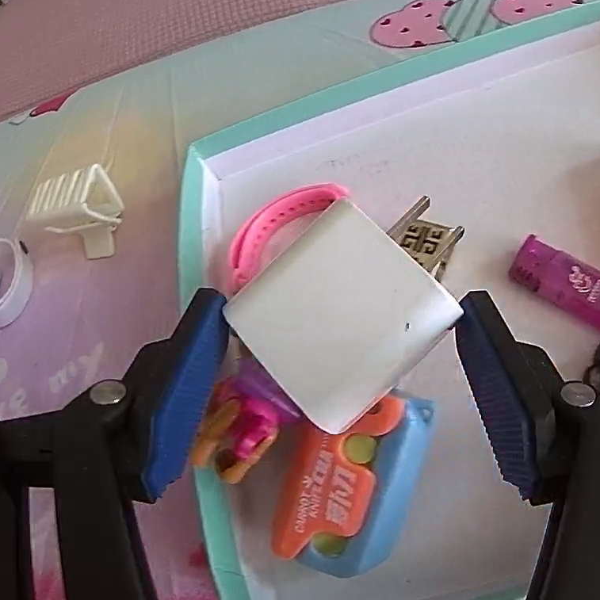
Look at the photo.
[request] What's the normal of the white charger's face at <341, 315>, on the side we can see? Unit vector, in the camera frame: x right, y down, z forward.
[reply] (-0.22, -0.09, -0.97)
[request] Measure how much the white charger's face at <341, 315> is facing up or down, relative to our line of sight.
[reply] 3 degrees up
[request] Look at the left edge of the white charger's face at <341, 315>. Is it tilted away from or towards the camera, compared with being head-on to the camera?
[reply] away from the camera
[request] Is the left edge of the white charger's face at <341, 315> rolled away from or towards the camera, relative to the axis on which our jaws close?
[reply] away from the camera
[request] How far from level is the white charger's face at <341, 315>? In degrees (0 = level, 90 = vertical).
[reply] 20 degrees
